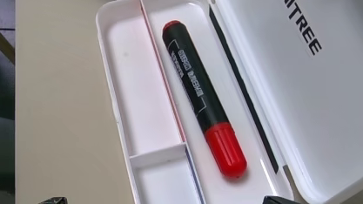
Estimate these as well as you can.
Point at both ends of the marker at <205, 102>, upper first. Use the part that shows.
<170, 21> and <237, 178>

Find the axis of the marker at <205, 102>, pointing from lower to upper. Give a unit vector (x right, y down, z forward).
(-0.32, -0.77, 0.55)

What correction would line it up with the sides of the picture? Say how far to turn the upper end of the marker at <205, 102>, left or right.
turn it right by 23°

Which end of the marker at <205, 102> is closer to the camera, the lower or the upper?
lower

